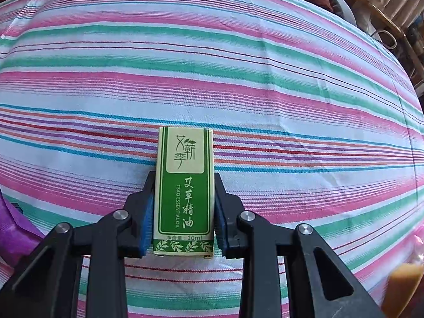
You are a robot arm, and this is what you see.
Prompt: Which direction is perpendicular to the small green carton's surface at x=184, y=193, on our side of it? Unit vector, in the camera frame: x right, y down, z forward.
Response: (0.14, -0.27, -0.95)

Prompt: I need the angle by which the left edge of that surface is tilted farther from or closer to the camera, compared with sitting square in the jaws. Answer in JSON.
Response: {"direction": "none", "degrees": 0}

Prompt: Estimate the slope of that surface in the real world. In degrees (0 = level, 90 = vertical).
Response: 5°

